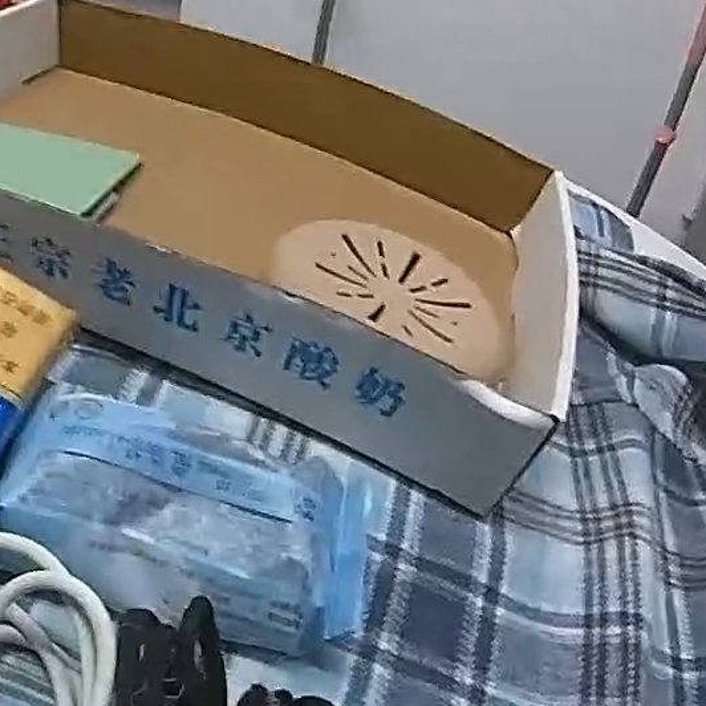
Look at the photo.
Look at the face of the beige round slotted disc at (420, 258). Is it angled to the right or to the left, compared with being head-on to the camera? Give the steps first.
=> Normal (right, down, forward): x=0.33, y=-0.74, z=-0.58
Result: Right.
